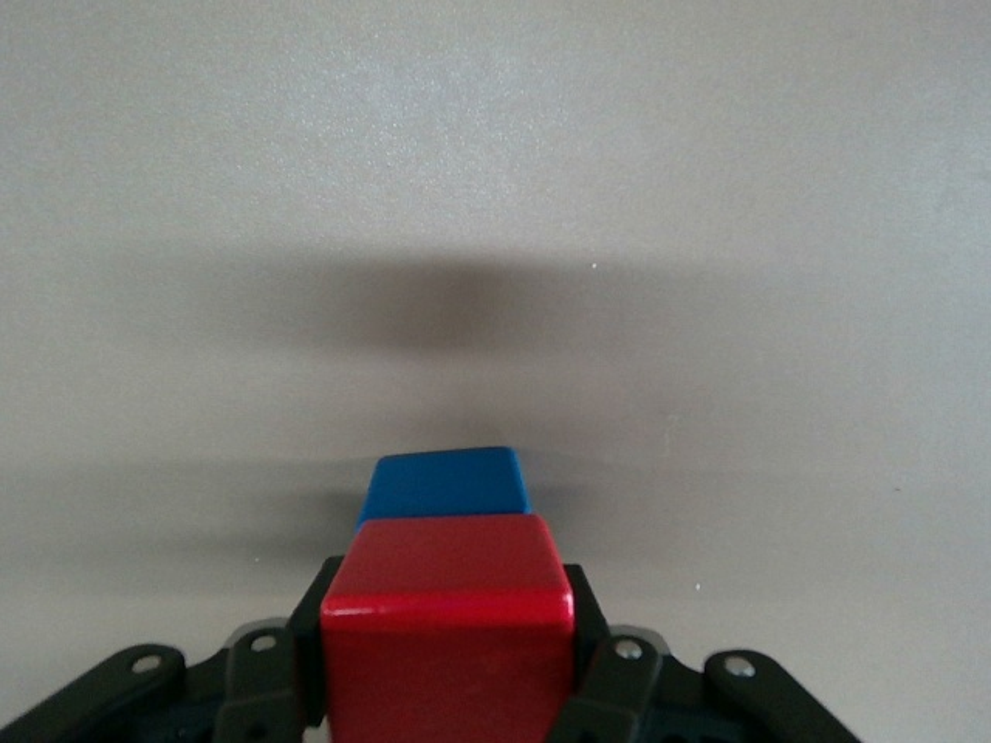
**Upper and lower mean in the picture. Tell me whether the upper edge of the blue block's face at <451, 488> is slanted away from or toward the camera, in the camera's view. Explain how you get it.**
Normal (right, down, forward): [-0.01, -0.96, -0.27]
Result: Away

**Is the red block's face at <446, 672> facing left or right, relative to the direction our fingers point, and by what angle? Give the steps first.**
Normal (right, down, forward): [0.04, 0.22, -0.98]
Fingers: [0.00, -0.11, 0.99]
Result: Right by 2 deg

